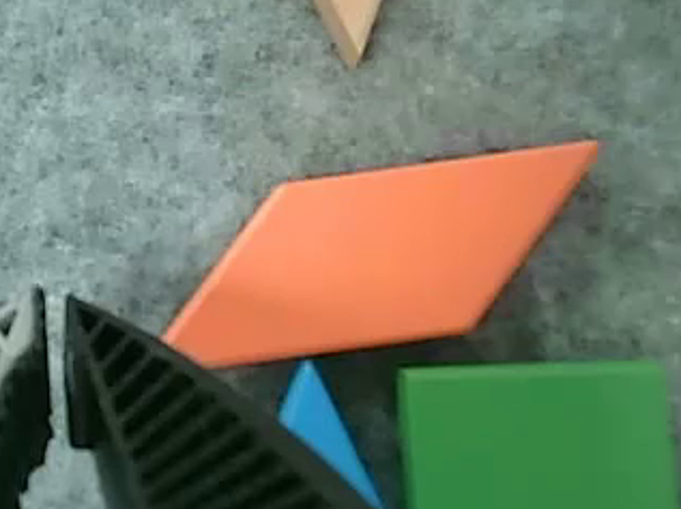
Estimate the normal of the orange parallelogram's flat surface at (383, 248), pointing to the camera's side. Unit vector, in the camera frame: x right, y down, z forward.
x=0.10, y=-0.18, z=-0.98

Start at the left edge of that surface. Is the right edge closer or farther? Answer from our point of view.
Farther

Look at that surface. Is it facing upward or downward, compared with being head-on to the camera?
Up

